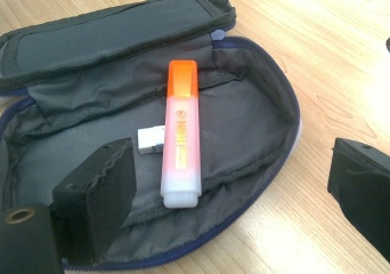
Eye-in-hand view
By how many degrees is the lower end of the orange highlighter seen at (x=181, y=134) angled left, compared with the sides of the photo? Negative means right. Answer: 2
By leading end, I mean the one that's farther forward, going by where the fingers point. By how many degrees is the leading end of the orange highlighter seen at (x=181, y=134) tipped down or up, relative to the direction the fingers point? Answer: 41 degrees up
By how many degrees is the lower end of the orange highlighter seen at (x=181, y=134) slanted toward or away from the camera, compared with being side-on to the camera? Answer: 35 degrees toward the camera
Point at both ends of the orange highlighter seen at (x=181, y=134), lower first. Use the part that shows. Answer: (x=179, y=207) and (x=184, y=60)
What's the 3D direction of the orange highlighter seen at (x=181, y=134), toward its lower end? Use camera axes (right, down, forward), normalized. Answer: [0.00, 0.86, -0.52]
